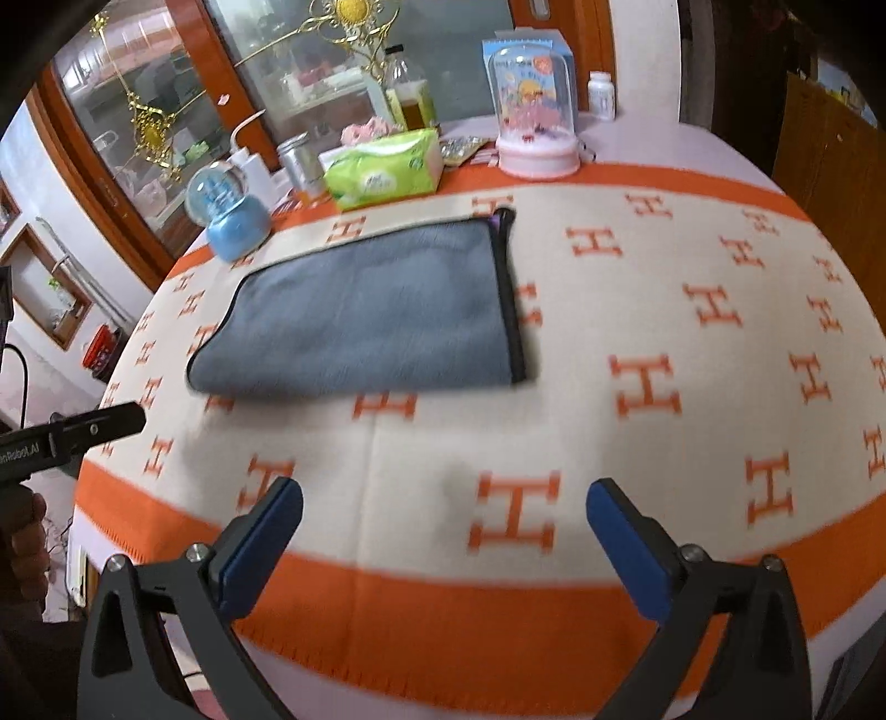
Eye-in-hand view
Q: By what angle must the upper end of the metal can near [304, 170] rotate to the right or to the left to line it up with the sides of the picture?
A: turn it 26 degrees to the right
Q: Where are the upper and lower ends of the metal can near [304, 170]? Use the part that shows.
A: [289, 139] and [319, 201]
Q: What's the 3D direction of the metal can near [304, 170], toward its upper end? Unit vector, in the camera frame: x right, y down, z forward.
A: (-0.26, -0.65, -0.71)
